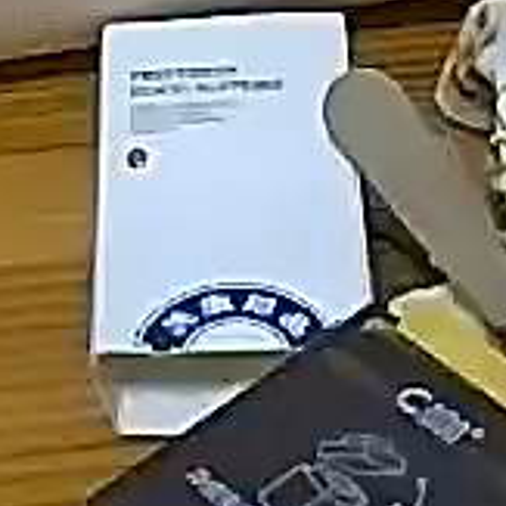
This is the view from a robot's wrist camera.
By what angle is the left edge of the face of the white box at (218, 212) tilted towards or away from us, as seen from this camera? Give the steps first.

Normal (right, down, forward): [-0.03, -0.72, -0.69]
Result: away by 4 degrees

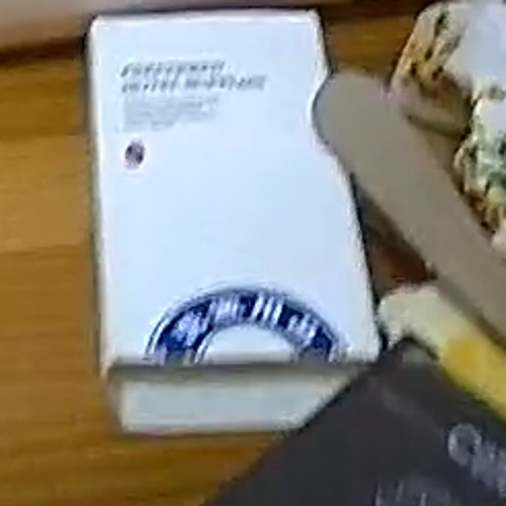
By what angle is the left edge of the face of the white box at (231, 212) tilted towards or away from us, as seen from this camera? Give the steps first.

Normal (right, down, forward): [0.08, -0.65, -0.75]
Result: towards by 6 degrees

